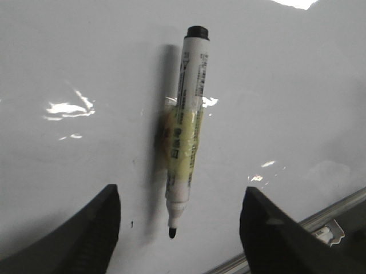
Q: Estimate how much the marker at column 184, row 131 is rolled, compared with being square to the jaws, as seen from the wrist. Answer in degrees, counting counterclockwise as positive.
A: -5
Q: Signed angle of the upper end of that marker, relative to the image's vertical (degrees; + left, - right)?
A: -7
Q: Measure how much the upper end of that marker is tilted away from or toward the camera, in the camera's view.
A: 7 deg toward the camera.
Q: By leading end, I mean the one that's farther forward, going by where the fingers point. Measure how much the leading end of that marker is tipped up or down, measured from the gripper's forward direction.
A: 74 deg up.
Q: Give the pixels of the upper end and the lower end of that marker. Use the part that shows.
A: column 197, row 26 and column 171, row 238
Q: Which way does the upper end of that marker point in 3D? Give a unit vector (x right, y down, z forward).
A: (0.12, -0.99, -0.12)
